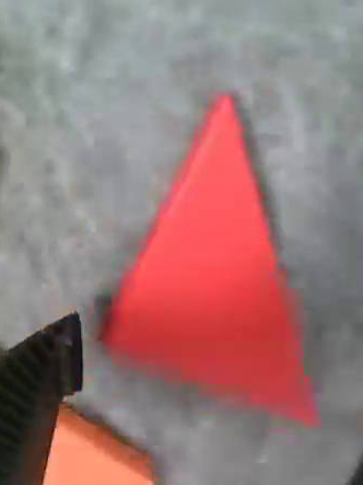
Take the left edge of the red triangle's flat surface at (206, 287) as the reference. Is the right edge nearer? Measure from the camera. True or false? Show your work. Normal (right, down, forward): x=0.18, y=0.35, z=-0.92
Result: False
